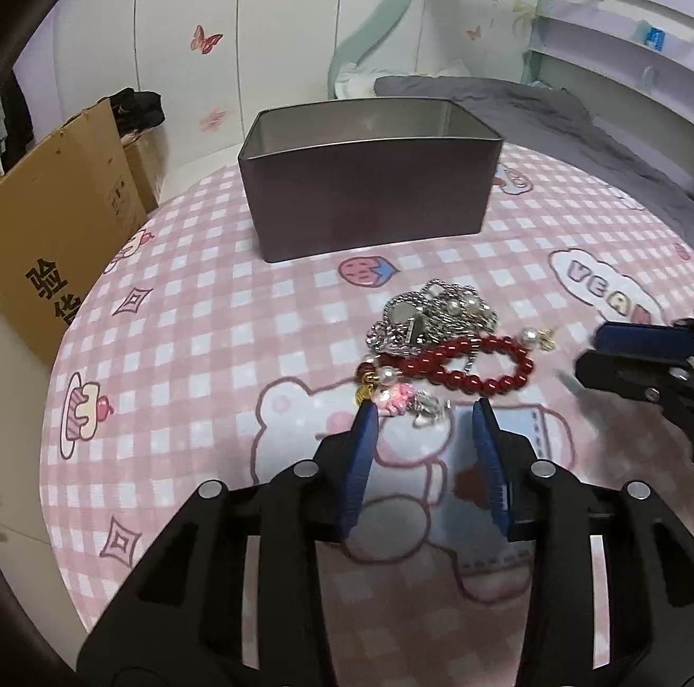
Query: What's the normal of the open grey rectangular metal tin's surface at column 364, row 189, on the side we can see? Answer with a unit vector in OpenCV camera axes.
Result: [0.17, 0.81, -0.56]
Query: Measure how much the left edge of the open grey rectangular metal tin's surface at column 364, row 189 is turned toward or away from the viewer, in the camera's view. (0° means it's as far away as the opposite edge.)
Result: toward the viewer by 11°
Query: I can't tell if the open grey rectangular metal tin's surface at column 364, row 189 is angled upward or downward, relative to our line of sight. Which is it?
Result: downward
